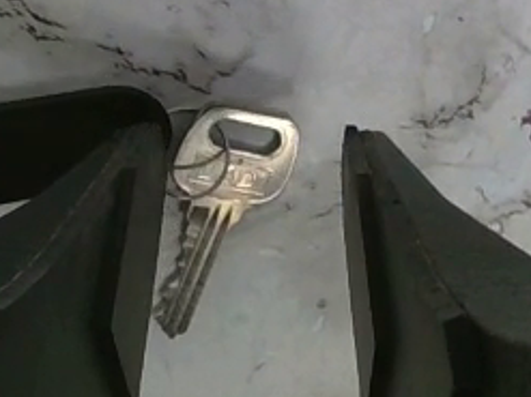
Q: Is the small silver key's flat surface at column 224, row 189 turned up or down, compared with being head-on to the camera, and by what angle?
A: 27° down
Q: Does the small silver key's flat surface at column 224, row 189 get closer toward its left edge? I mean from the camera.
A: Yes
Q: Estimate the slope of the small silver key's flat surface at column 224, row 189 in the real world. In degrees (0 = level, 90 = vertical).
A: 2°
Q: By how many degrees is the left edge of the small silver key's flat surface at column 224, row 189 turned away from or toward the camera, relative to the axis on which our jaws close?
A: 16° toward
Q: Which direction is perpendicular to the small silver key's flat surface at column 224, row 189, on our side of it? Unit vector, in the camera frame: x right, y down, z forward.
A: x=0.25, y=0.45, z=-0.86
